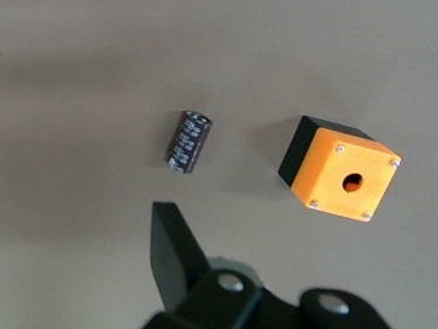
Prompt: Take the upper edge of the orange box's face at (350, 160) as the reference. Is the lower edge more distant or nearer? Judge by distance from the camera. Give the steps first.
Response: Normal (right, down, forward): [0.30, 0.47, -0.83]
Result: more distant

